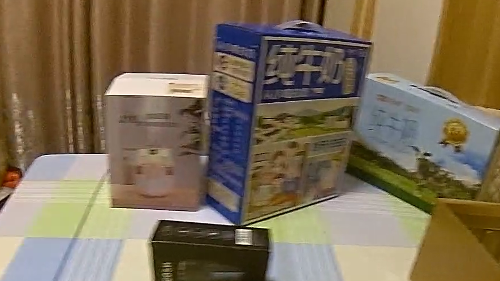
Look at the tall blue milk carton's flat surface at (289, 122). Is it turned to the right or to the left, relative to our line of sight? right
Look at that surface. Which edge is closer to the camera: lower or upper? upper
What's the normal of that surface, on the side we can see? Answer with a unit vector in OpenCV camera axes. x=0.62, y=0.34, z=-0.71
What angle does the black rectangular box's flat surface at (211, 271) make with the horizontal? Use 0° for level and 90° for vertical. 88°
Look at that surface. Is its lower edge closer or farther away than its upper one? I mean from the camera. farther away
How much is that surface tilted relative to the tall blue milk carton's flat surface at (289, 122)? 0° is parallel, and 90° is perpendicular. 37°
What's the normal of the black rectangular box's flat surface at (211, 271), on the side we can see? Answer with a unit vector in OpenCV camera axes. x=0.03, y=0.32, z=-0.95
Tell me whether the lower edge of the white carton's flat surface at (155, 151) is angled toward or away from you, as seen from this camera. away
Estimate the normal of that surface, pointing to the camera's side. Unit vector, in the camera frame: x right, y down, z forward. x=0.07, y=0.36, z=-0.93
